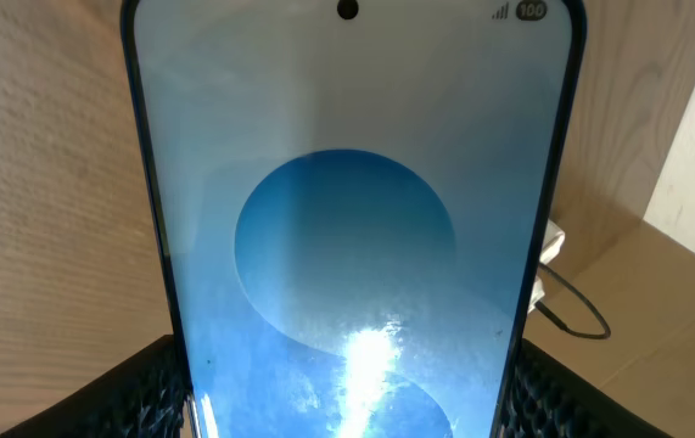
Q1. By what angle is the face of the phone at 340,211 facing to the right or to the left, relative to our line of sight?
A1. 4° left

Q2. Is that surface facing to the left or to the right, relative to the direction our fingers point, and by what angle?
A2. 3° left

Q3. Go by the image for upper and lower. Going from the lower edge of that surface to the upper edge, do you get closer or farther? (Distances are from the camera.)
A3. Closer

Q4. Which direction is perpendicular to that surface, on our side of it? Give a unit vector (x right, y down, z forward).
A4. x=-0.06, y=0.36, z=-0.93

